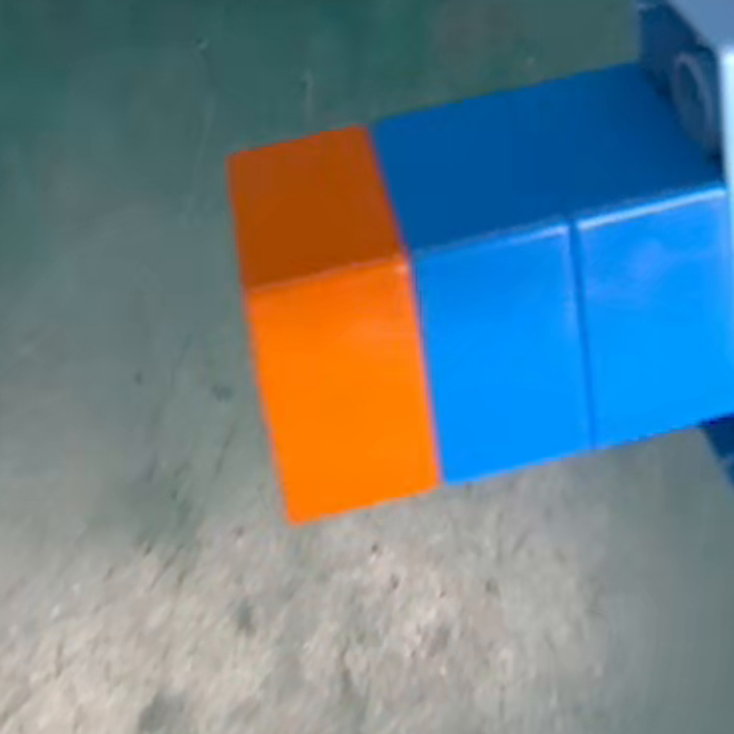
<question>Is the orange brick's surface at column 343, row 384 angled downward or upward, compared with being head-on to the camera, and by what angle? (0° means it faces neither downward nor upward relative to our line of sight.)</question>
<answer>33 degrees down</answer>
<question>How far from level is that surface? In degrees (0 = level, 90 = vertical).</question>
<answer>27 degrees</answer>
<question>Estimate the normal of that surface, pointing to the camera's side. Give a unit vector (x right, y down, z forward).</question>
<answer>[0.14, 0.53, -0.83]</answer>
